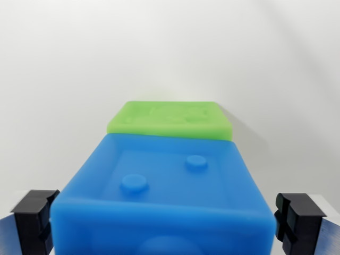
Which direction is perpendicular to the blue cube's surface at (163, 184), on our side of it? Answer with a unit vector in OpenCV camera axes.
x=0.06, y=-0.94, z=-0.32
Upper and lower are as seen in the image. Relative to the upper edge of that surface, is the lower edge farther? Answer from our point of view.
No
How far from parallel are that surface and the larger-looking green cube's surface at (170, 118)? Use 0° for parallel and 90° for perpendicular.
3 degrees
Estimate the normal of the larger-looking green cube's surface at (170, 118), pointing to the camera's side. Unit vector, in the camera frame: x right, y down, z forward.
x=0.00, y=-0.95, z=-0.32
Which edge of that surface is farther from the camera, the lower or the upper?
The upper edge
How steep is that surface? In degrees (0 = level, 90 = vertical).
87 degrees
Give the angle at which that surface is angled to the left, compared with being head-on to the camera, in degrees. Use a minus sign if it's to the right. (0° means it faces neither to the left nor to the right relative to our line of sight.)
-1
